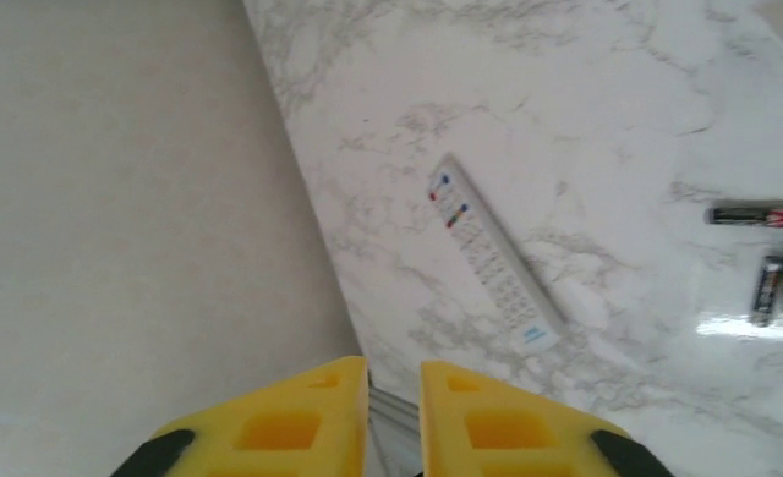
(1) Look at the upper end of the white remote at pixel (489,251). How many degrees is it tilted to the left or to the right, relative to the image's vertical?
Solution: left by 31 degrees
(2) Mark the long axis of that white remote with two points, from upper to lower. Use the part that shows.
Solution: (435,163) and (547,348)
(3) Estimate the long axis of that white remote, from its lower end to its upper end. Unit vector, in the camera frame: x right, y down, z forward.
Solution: x=-0.46, y=-0.85, z=0.24
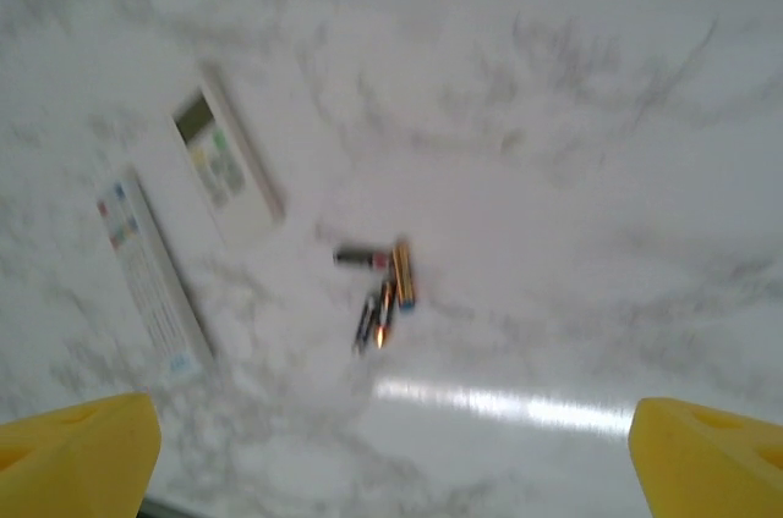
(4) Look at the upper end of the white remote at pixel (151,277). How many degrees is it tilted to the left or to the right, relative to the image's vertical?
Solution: left by 22 degrees
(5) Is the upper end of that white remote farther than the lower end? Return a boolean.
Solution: true
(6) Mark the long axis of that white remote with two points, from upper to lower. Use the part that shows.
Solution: (111,173) and (191,377)
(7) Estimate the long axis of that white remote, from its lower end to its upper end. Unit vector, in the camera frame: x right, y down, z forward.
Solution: x=-0.43, y=-0.90, z=0.10
